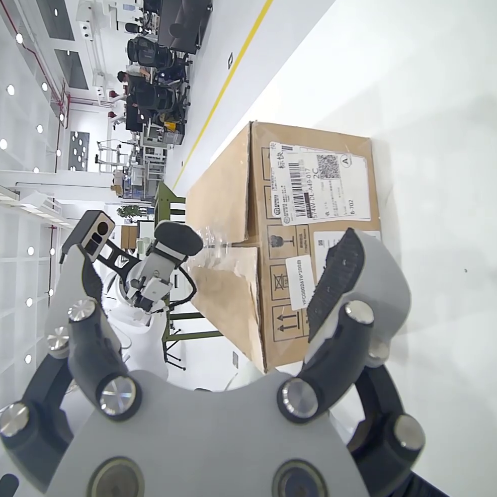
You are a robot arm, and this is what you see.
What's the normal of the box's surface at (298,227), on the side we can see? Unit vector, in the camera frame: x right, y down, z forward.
[0.41, -0.03, -0.91]
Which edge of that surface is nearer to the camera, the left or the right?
the left edge
